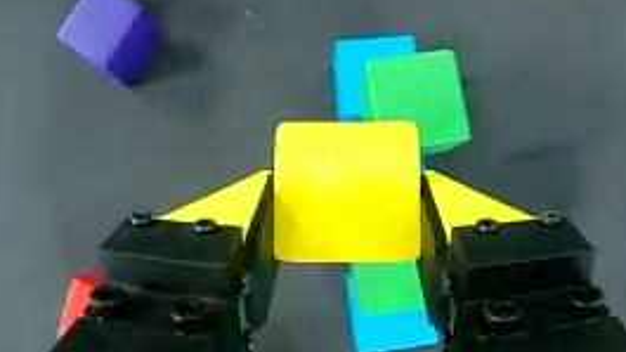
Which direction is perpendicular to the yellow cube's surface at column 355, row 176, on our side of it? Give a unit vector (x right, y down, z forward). [-0.01, -0.25, -0.97]
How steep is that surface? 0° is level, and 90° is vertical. 9 deg
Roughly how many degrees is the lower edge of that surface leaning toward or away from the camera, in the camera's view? toward by 15 deg
